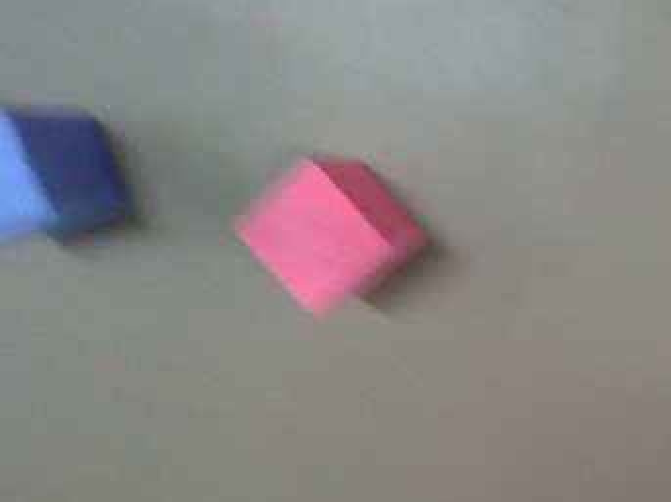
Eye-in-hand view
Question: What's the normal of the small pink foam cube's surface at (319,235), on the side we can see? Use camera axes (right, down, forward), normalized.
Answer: (-0.42, 0.15, -0.90)

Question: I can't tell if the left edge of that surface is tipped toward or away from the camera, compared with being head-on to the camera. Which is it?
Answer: away from the camera

